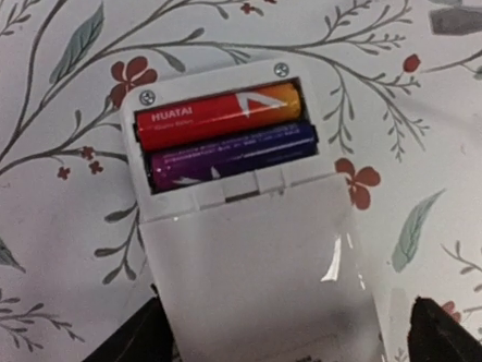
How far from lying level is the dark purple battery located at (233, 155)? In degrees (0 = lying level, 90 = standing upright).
1 degree

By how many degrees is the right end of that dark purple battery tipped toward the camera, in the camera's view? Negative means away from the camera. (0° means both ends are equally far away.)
-6

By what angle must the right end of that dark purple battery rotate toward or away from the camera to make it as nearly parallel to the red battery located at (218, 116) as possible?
0 degrees

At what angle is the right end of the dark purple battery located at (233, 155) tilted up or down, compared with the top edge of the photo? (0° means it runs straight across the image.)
up by 14 degrees

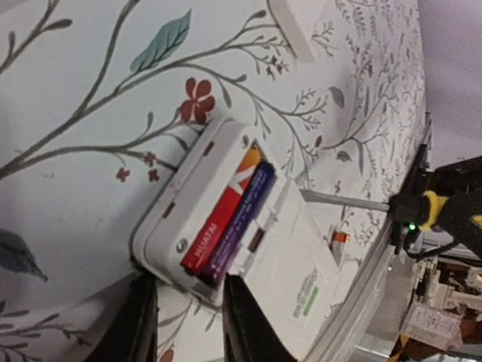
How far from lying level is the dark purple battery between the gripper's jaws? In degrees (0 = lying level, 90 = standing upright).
1 degree

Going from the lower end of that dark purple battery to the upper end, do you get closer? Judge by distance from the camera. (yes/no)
no

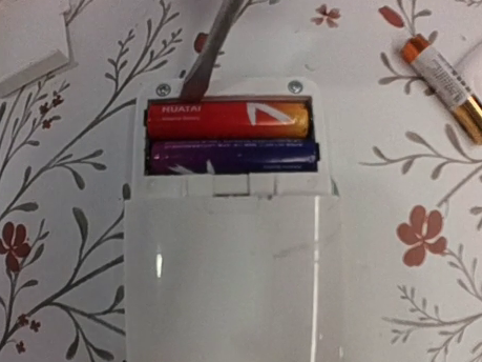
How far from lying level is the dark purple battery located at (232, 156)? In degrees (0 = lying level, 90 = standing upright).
1 degree

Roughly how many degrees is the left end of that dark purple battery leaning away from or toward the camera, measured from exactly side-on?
0 degrees

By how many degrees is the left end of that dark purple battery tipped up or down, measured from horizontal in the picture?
down by 1 degree

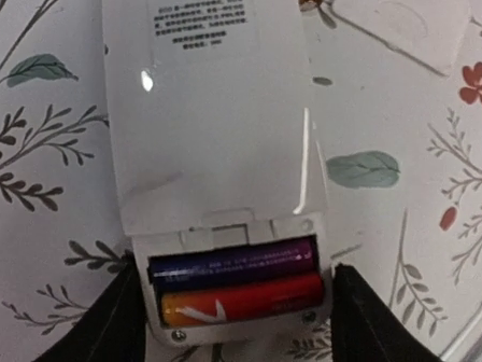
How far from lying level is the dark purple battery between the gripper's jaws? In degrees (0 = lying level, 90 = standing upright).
0 degrees

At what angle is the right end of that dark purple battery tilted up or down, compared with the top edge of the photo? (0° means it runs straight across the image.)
up by 9 degrees

